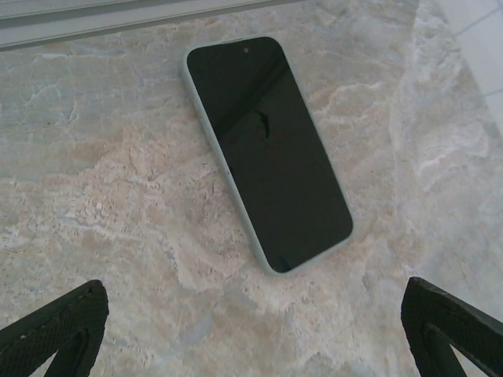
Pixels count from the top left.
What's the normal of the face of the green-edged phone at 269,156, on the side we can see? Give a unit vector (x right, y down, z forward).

[0.37, -0.17, -0.91]

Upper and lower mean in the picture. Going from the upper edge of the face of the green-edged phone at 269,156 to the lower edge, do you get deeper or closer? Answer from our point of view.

closer

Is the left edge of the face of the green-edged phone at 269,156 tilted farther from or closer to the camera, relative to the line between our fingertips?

closer to the camera

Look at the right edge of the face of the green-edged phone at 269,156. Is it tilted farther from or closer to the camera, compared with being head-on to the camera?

farther from the camera

